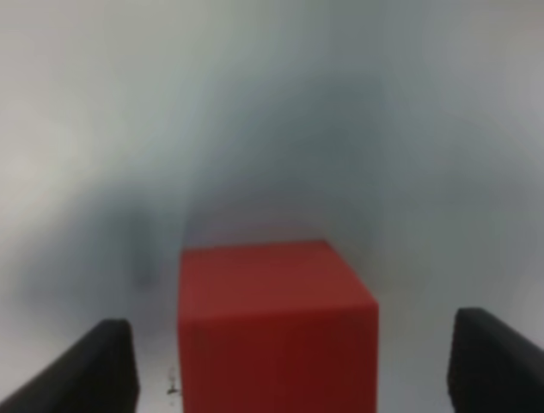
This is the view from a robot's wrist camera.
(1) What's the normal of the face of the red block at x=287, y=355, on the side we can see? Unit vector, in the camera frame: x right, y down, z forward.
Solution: (0.13, 0.20, -0.97)
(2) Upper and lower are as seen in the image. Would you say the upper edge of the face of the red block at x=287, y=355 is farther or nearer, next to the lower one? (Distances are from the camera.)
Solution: Nearer.
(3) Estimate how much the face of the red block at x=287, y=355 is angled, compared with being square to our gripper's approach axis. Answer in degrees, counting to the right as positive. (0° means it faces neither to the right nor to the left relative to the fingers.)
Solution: 7
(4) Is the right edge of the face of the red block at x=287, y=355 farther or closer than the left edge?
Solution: Farther.
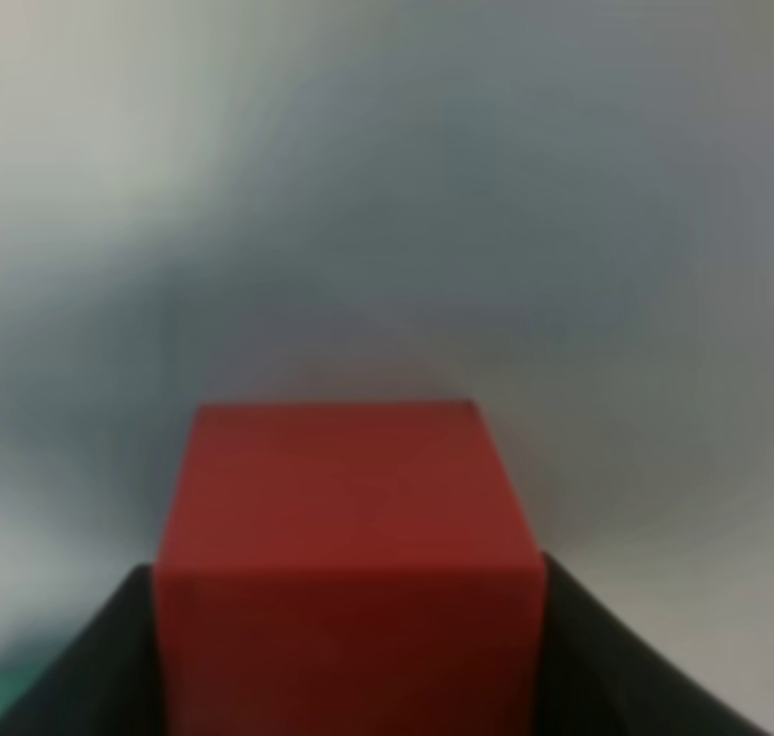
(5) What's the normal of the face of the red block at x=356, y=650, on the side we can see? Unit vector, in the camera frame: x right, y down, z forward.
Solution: (0.12, 0.30, -0.94)
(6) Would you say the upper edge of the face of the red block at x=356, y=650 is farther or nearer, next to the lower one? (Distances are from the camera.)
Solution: Nearer.
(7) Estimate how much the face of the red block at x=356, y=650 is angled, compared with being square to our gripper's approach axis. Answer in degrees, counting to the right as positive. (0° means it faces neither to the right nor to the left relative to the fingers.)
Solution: 1
